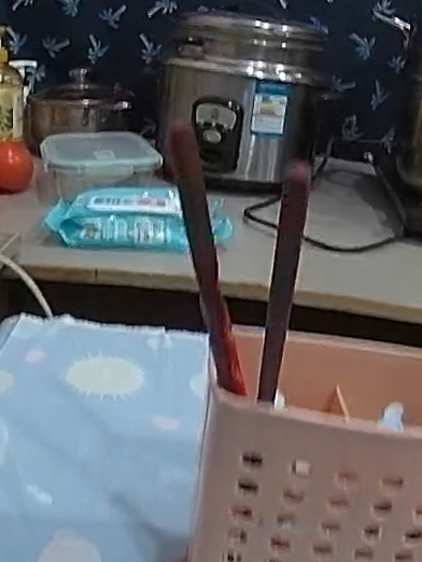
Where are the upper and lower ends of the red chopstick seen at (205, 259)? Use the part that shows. (177, 122) and (232, 397)
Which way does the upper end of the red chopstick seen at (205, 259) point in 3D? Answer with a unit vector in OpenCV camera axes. (-0.17, -0.87, -0.45)
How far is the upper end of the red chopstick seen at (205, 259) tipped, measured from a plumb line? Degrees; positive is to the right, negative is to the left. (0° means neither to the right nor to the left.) -16
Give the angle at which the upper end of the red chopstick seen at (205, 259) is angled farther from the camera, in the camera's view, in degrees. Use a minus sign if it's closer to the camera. -26
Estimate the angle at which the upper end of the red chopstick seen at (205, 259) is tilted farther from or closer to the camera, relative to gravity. 4 deg closer to the camera
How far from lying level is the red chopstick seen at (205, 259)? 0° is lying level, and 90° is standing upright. 74 deg
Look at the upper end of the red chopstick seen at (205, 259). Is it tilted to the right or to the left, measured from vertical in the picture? To the left
